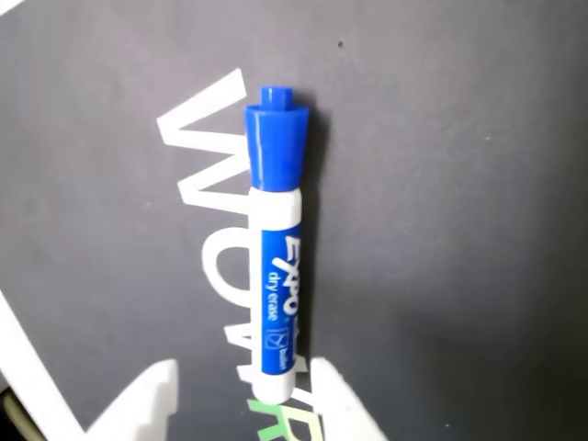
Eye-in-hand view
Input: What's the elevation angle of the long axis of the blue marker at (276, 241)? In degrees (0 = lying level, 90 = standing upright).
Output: 1°
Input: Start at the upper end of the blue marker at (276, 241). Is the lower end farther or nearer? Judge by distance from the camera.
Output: farther
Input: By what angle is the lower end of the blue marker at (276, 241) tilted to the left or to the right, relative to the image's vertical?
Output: 1° left
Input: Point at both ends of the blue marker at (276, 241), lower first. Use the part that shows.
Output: (273, 403) and (278, 86)
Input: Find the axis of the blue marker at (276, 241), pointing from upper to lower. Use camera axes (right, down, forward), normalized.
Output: [-0.04, 0.91, 0.40]
